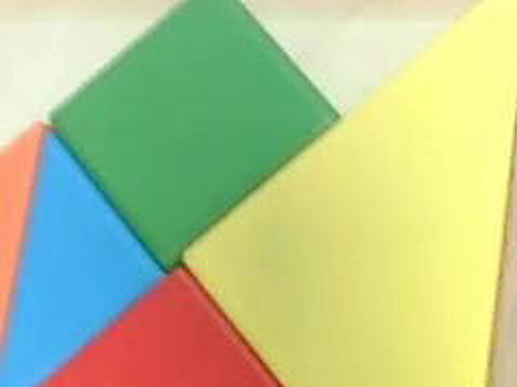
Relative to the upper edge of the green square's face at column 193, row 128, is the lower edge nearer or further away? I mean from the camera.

nearer

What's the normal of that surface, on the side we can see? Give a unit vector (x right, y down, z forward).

(-0.46, -0.44, -0.77)

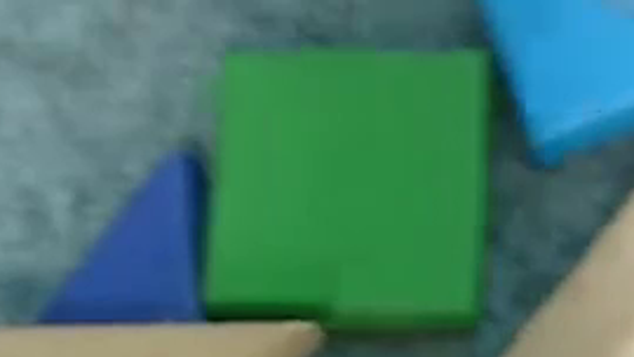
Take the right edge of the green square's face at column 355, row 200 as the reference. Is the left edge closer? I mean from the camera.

no

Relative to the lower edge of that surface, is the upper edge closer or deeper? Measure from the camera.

deeper

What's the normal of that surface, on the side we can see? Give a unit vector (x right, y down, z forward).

(-0.27, -0.35, -0.90)

